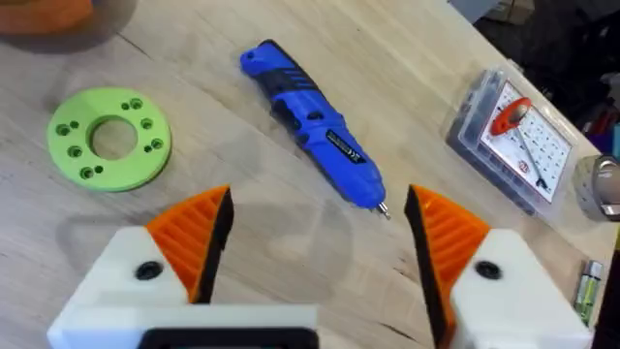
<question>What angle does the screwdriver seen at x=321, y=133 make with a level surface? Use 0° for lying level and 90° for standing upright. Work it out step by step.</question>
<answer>Ends: upper x=252, y=45; lower x=387, y=218
Axis, lower to upper (right, down, forward): [-0.62, -0.78, -0.10]
Up: [0.38, -0.11, -0.92]
Result: 4 degrees.</answer>
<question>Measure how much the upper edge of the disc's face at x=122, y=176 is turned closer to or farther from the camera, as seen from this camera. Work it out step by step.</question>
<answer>Normal (right, down, forward): [0.38, -0.11, -0.92]
Result: 6 degrees farther.</answer>
